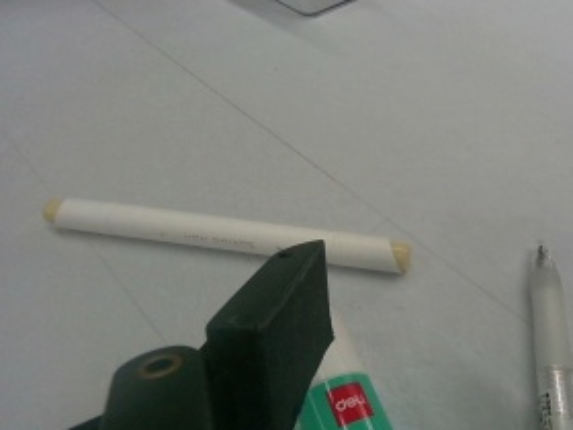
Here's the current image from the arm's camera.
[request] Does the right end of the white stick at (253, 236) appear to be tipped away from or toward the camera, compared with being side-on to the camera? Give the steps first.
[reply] Ends: right (411, 256); left (45, 211)
Axis, left to right (right, down, forward): x=0.92, y=0.10, z=-0.39
Result: Toward.
